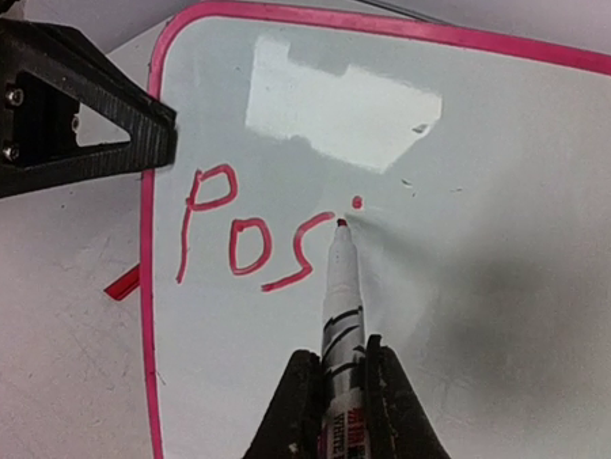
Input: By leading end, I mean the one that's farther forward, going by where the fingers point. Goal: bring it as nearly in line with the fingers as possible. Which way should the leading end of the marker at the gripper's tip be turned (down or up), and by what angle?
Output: Turn it up by 7°.
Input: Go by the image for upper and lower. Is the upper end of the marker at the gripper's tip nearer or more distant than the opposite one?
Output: More distant.
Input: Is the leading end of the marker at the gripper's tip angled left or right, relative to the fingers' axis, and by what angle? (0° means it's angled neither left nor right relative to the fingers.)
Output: 0°.
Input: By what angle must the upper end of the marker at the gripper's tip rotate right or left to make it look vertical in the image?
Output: 0°.
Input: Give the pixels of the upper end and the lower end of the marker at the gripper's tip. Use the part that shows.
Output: [343, 219] and [344, 458]
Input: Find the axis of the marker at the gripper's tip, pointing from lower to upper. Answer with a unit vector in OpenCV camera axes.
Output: (0.07, -0.52, 0.85)
